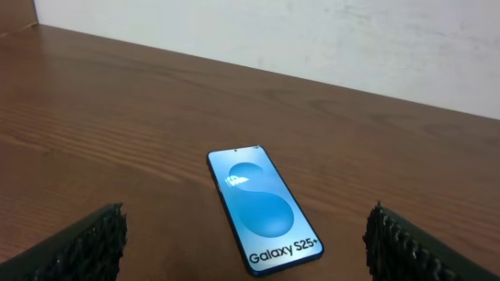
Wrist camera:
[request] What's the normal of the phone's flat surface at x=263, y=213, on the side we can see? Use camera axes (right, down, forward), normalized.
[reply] x=0.14, y=-0.78, z=-0.61
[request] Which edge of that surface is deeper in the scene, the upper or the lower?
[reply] upper
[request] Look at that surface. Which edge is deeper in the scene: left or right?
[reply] right
